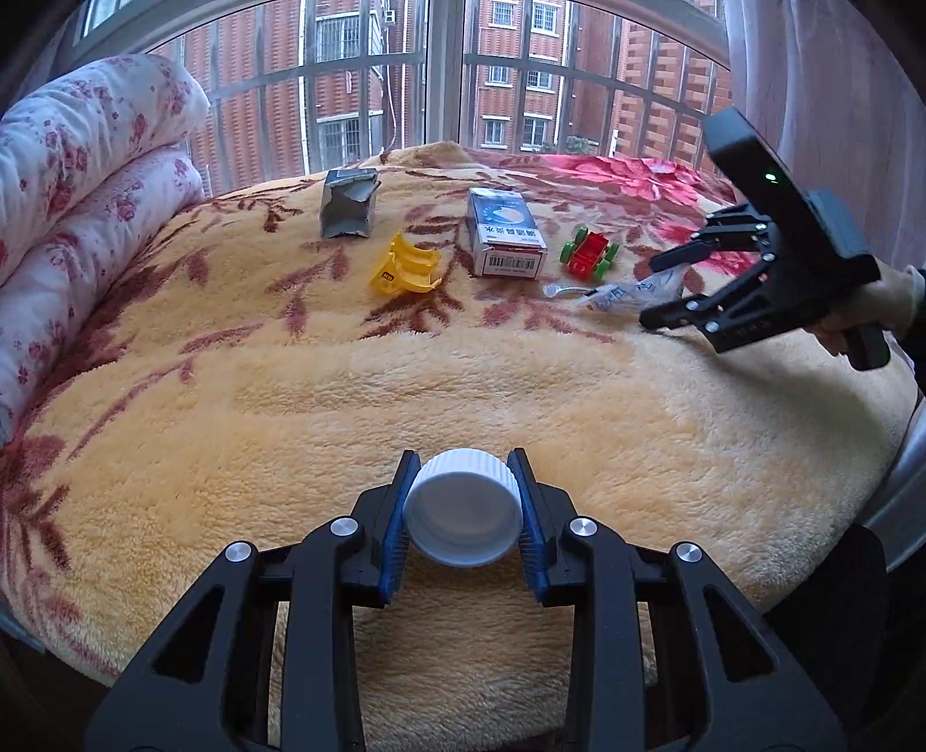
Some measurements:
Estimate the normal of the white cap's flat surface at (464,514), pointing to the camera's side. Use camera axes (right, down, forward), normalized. x=-0.05, y=0.07, z=-1.00
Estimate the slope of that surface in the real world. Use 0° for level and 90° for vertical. 51 deg
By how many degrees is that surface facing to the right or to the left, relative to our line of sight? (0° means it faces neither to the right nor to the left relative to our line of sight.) 3 deg to the left
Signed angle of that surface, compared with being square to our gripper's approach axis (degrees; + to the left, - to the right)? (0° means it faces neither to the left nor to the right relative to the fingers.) 3
